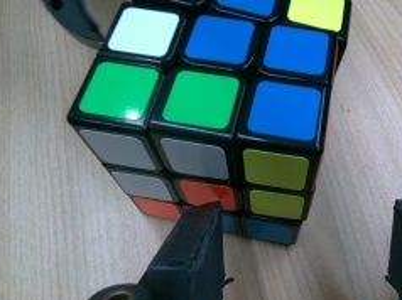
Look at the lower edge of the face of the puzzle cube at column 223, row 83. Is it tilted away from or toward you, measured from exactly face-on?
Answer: toward
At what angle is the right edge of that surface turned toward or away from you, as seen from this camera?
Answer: toward by 5°
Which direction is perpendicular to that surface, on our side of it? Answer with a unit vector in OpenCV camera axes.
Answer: [-0.13, -0.52, -0.85]
